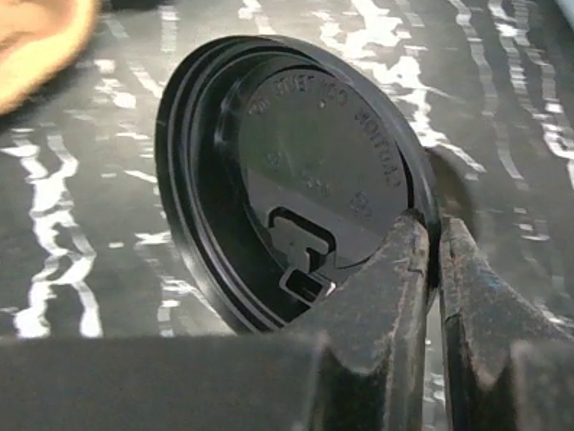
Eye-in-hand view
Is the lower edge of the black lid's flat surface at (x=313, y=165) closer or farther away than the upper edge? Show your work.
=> Normal (right, down, forward): x=-0.70, y=0.39, z=-0.59
Result: Farther away.
